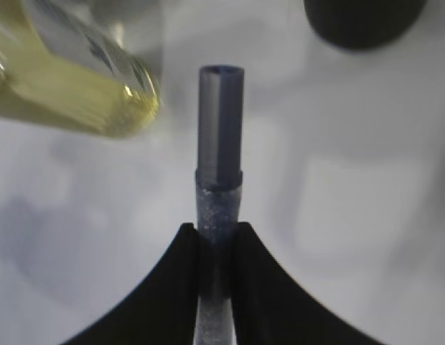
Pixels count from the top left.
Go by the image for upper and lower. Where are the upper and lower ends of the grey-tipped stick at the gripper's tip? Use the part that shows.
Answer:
(221, 65) and (220, 190)
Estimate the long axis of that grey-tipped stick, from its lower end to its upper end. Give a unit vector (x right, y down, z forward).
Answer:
[0.01, -0.92, -0.39]
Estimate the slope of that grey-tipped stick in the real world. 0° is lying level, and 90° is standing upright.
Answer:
21 deg
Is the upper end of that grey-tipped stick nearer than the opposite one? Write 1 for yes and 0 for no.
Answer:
1
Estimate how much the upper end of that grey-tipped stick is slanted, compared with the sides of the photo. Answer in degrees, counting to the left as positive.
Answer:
-1
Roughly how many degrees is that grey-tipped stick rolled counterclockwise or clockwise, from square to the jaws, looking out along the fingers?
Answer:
0 deg
